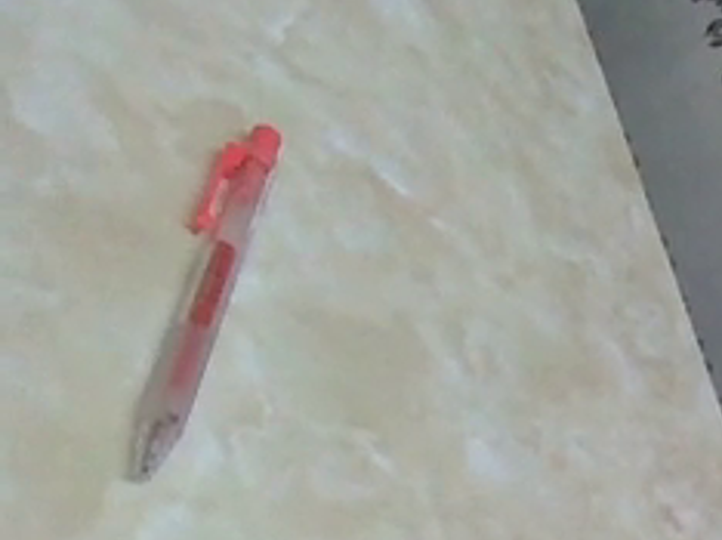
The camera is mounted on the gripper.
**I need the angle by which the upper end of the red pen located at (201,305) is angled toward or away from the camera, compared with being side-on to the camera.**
Away by 43 degrees.

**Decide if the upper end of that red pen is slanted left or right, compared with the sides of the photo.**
Right.

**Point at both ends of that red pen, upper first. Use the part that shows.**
(260,122) and (144,483)

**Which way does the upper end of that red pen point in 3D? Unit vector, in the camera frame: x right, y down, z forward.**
x=0.20, y=-0.67, z=0.72

